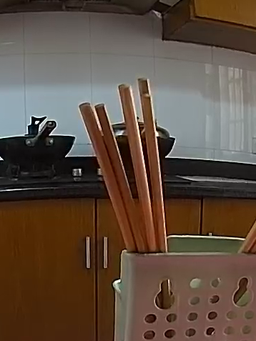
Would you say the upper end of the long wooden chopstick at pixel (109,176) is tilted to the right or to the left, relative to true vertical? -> left
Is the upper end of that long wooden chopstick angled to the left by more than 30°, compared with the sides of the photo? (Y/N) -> N
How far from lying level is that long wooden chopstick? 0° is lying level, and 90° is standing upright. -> 60°
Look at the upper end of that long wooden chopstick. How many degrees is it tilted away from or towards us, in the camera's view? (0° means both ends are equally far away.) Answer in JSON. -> {"direction": "towards", "degrees": 27}
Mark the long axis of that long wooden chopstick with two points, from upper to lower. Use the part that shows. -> (84,102) and (132,251)
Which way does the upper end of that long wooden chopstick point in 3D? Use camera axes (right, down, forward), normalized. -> [-0.24, -0.87, -0.44]
